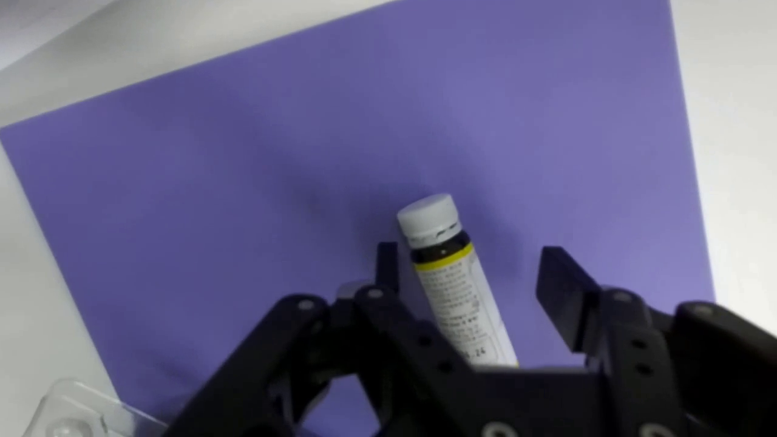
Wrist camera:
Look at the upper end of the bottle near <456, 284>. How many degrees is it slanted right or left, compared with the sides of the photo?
24 deg left
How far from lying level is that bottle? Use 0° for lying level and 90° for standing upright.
2 deg
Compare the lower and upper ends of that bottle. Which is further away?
the lower end
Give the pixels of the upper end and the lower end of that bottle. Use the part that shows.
<418, 200> and <497, 375>
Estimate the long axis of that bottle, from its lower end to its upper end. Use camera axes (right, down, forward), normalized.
[-0.42, -0.90, -0.13]
